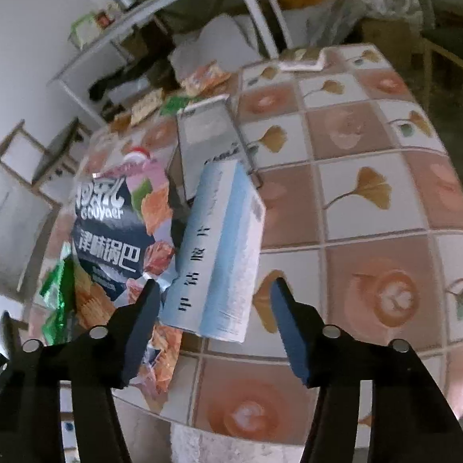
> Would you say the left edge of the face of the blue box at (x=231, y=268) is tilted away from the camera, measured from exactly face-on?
no
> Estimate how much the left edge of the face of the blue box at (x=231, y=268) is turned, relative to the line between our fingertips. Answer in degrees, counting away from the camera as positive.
-58
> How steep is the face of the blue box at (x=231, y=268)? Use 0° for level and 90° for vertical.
86°
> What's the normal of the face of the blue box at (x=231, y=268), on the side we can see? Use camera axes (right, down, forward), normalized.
[0.88, -0.04, -0.48]
